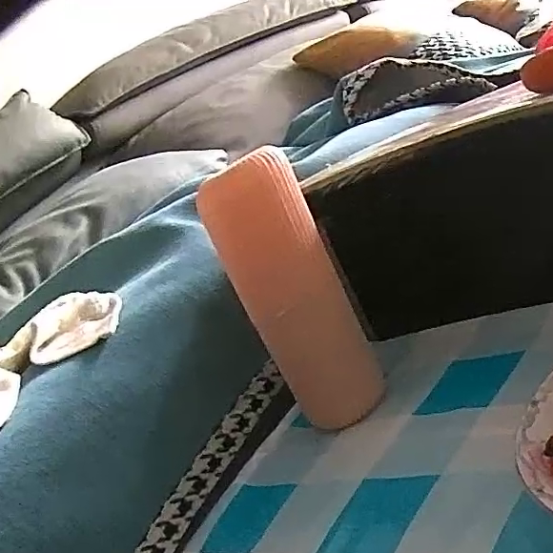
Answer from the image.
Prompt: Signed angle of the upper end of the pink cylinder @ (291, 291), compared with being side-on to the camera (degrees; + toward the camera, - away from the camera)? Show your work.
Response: Ends: upper (235, 160); lower (356, 421)
Axis, lower to upper (right, down, forward): [-0.46, -0.86, -0.21]
Result: 14

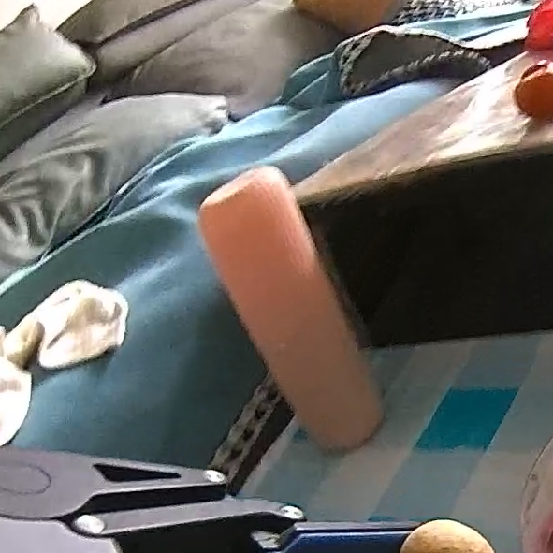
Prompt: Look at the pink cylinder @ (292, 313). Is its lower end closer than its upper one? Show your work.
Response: Ends: lower (359, 444); upper (233, 179)
Axis, upper to lower (right, down, forward): [0.44, 0.85, 0.30]
Result: nope

